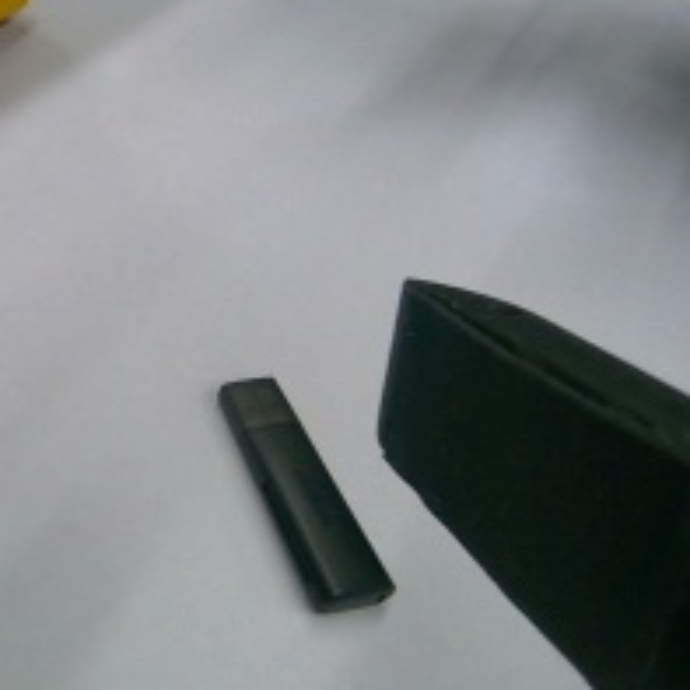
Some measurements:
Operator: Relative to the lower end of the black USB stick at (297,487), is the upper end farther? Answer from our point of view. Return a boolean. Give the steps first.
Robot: Ends: upper (241,378); lower (359,609)
Axis, lower to upper (right, down, forward): x=-0.43, y=-0.74, z=0.52
Result: True
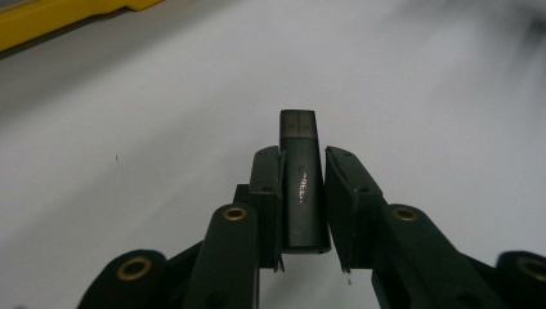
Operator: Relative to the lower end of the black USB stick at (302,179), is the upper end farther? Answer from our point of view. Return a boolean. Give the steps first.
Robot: Ends: upper (296,109); lower (308,253)
Axis, lower to upper (right, down, forward): x=-0.03, y=-0.89, z=0.46
Result: True
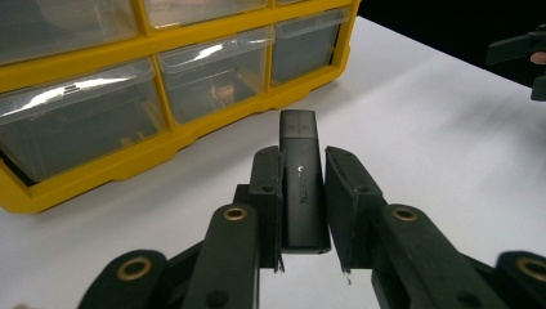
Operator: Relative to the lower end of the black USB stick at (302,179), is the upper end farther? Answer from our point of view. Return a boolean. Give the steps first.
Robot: Ends: upper (298,109); lower (306,253)
Axis, lower to upper (right, down, forward): x=0.02, y=-0.79, z=0.62
Result: True
